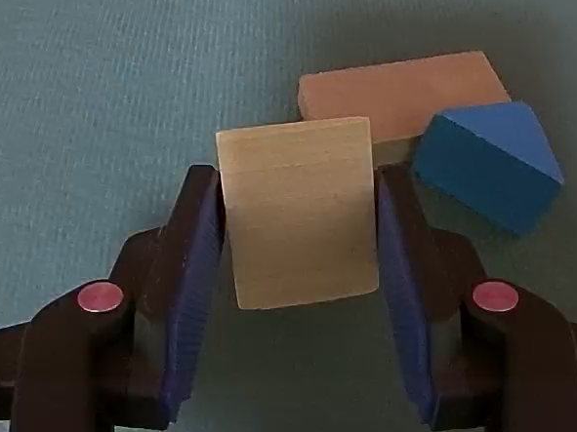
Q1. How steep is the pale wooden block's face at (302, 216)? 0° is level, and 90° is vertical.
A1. 48°

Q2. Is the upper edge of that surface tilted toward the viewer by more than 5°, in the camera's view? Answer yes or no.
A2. yes

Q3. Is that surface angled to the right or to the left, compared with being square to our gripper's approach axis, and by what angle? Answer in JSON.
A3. {"direction": "right", "degrees": 4}

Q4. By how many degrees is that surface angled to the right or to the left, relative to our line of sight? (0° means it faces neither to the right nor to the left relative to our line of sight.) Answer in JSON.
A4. {"direction": "right", "degrees": 5}

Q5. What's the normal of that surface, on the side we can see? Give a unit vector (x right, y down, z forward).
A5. x=0.06, y=0.36, z=-0.93

